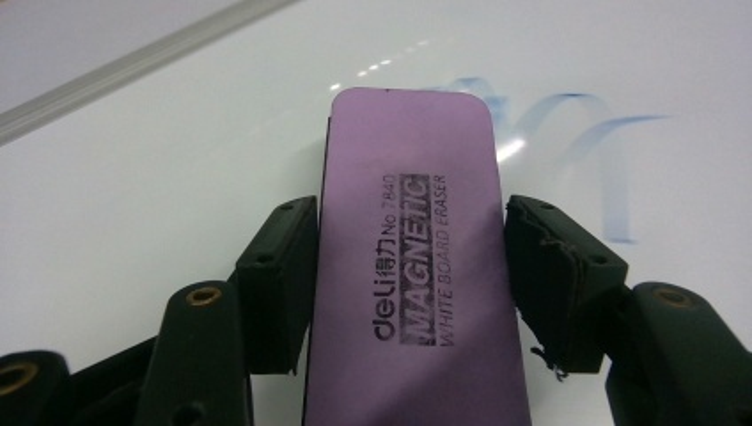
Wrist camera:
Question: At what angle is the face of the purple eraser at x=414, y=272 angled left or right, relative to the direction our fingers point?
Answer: 3° right

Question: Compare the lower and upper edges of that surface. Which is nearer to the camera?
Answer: lower

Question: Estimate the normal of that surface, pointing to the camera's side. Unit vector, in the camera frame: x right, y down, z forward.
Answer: x=0.04, y=-0.42, z=-0.91

